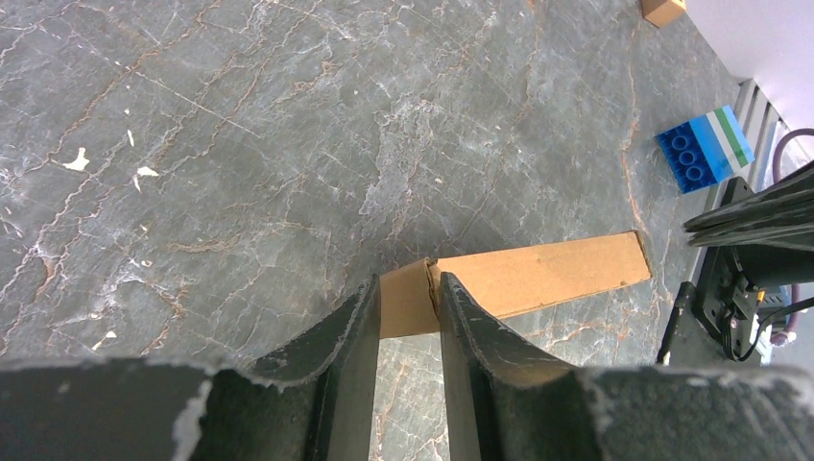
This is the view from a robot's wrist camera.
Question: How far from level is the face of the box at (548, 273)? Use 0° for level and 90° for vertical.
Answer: 3°

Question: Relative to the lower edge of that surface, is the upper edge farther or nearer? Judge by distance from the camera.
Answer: farther

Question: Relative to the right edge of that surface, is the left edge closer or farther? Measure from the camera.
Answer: closer

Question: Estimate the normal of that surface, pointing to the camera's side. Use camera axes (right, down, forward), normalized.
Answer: x=0.43, y=-0.29, z=-0.85

